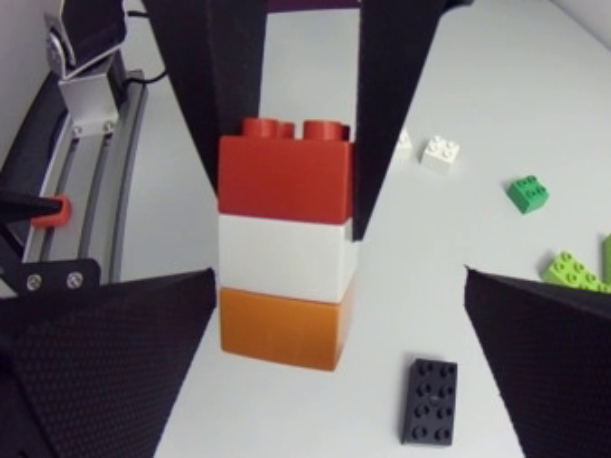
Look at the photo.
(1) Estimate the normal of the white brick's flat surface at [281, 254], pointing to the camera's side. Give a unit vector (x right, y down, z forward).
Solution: x=-0.23, y=0.21, z=-0.95
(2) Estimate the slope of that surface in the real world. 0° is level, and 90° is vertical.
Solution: 49°
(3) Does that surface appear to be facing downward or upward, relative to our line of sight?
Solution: down
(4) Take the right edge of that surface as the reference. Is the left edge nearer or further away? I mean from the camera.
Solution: further away
